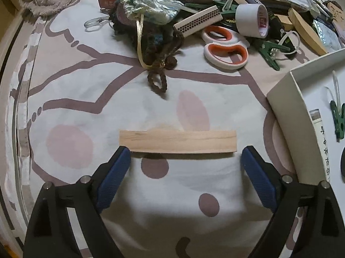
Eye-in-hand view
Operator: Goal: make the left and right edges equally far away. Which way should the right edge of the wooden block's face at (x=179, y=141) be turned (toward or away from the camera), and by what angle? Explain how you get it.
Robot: Normal (right, down, forward): (-0.06, -0.19, -0.98)
Result: Turn it away from the camera by 1°
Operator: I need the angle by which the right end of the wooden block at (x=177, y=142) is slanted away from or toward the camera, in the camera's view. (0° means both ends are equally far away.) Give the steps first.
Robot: Ends: right (x=236, y=140); left (x=119, y=141)
Axis, left to right (right, down, forward): (1.00, -0.01, -0.06)
Result: Toward by 2°
